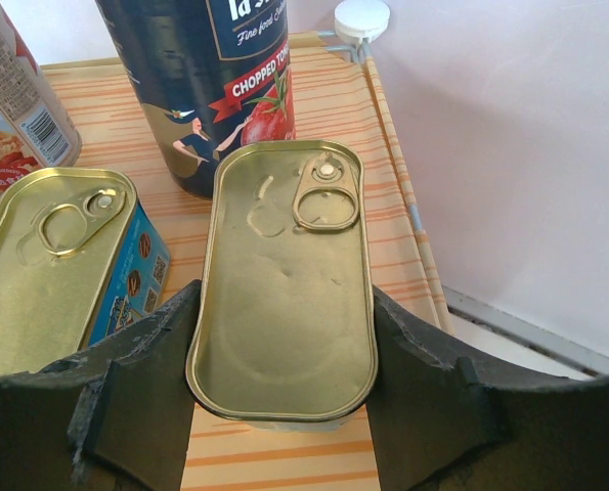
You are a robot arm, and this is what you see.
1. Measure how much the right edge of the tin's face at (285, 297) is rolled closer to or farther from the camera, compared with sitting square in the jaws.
7° closer to the camera
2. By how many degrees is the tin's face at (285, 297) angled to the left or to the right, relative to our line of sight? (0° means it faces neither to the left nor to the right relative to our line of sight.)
7° to the left
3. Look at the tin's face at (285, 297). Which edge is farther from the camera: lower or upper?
The upper edge
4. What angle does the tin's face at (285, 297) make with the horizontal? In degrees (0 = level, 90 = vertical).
2°
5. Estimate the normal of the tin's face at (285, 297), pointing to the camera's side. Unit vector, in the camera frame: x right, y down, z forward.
[-0.07, -0.51, -0.86]
